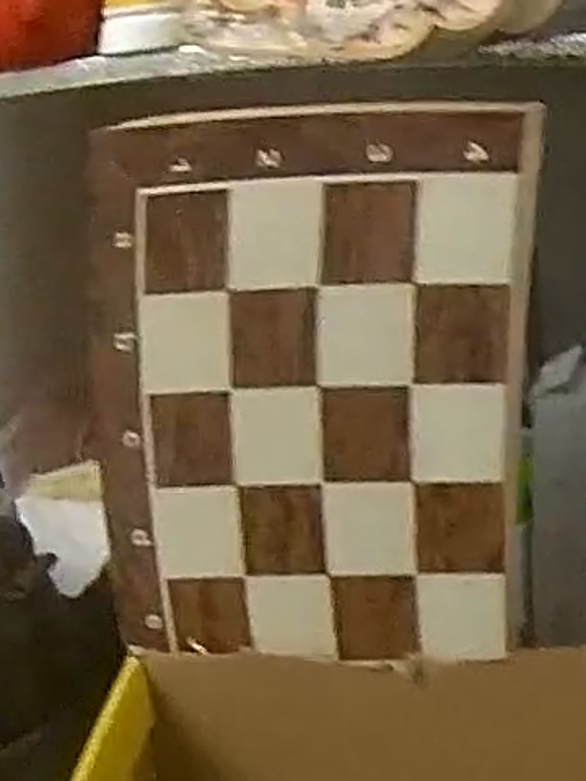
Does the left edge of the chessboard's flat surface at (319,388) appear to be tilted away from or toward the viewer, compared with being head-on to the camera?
away

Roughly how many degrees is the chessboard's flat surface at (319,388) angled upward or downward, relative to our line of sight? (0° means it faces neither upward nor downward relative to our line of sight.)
16 deg down

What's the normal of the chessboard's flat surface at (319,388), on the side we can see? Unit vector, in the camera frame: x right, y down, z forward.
[-0.28, 0.27, -0.92]

